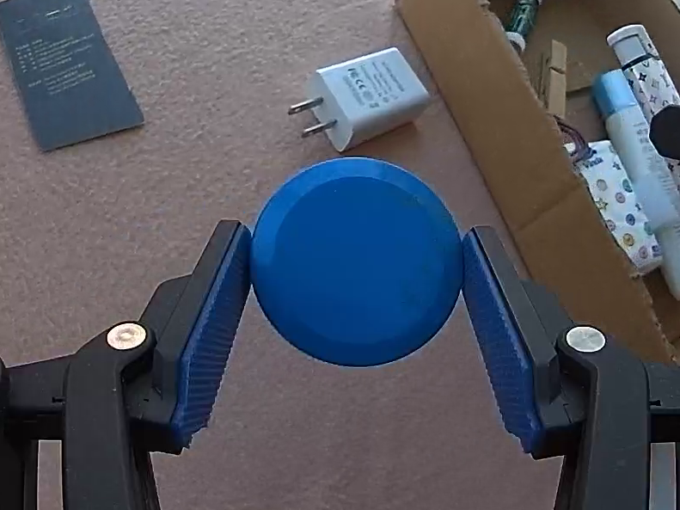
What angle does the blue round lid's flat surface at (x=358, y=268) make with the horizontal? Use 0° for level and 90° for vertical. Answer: 24 deg
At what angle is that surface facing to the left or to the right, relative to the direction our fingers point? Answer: 3 deg right
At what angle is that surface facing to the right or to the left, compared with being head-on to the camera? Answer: 4 deg right
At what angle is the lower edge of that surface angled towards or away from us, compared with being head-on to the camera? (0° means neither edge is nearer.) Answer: 4 deg away
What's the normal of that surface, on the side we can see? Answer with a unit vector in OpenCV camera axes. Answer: [0.03, 0.04, -1.00]
